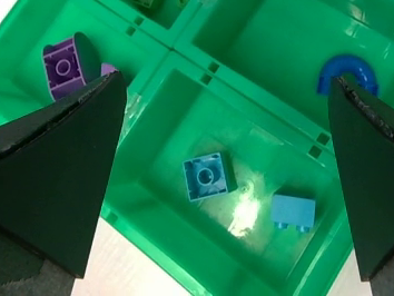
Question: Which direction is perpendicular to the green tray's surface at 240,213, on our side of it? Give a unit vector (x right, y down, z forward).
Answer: [-0.27, -0.03, -0.96]

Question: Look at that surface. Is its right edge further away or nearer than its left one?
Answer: Nearer.

